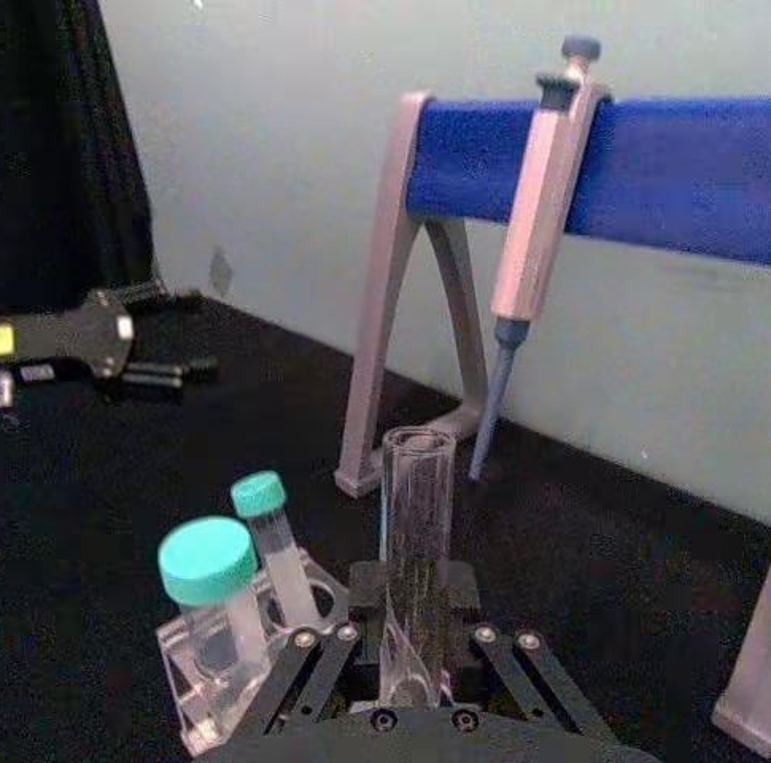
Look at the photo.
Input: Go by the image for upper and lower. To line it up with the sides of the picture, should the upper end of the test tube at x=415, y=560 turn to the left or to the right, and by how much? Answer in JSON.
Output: {"turn": "left", "degrees": 1}
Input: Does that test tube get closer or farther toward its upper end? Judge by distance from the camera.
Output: closer
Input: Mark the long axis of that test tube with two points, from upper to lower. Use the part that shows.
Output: x=416, y=428 and x=413, y=707
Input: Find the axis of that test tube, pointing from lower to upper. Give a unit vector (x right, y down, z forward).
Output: (0.00, -0.98, -0.18)
